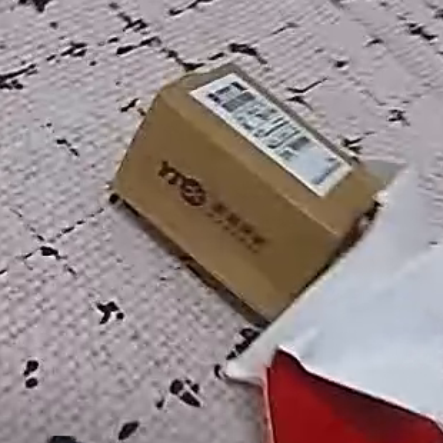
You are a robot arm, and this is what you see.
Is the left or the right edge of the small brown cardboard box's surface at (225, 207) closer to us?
The right edge
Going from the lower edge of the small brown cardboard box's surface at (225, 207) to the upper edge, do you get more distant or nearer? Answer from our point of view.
Nearer
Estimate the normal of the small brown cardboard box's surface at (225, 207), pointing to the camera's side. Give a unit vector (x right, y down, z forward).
[-0.46, 0.32, -0.83]
